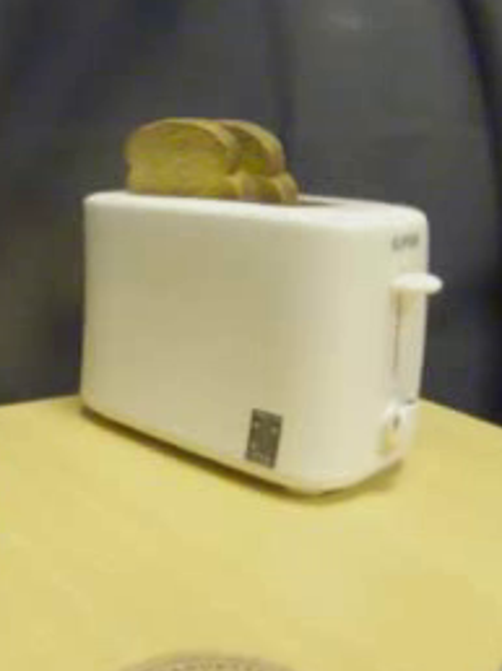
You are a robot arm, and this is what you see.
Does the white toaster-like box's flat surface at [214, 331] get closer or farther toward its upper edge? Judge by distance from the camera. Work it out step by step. Normal (right, down, forward): (-0.64, 0.14, -0.76)
Result: closer
